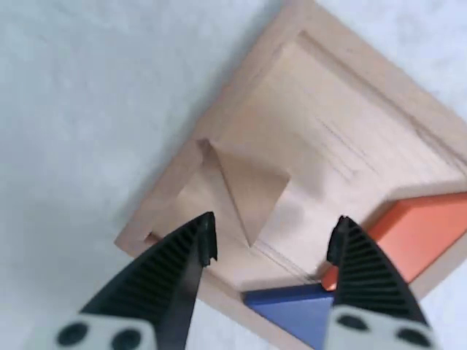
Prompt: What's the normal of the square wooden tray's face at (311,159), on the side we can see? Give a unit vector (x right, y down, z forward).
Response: x=-0.04, y=0.28, z=-0.96

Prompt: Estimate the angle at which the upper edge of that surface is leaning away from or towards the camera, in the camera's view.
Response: 14° towards.

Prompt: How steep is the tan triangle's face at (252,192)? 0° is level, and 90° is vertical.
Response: 3°.

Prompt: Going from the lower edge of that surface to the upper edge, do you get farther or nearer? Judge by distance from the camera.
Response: Nearer.

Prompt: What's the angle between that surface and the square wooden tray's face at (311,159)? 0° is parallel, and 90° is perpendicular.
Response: 2°.

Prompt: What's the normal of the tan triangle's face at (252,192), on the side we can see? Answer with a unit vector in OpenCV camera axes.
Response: x=-0.03, y=0.24, z=-0.97

